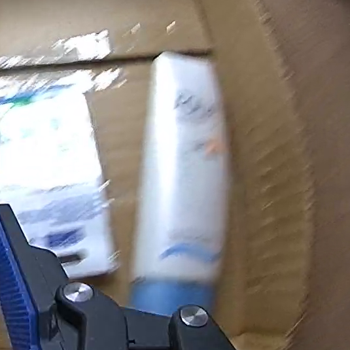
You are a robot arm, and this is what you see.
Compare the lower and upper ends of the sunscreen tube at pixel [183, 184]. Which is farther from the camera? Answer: The upper end
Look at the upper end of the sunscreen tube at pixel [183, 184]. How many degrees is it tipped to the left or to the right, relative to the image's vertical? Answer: To the right by 3°
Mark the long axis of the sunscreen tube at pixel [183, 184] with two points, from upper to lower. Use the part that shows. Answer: [181, 52] and [165, 315]
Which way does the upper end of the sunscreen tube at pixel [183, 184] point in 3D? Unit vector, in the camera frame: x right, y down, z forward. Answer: [0.04, -0.94, 0.33]
